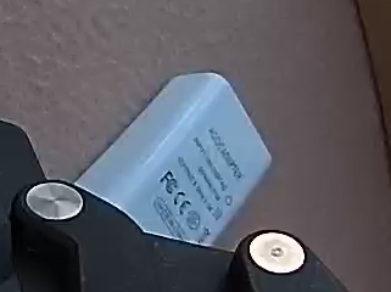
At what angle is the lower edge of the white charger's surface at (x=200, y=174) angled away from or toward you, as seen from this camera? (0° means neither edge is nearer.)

away by 4°

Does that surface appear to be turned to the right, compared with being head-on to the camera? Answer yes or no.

yes

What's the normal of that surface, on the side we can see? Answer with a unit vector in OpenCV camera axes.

(0.68, 0.01, -0.73)

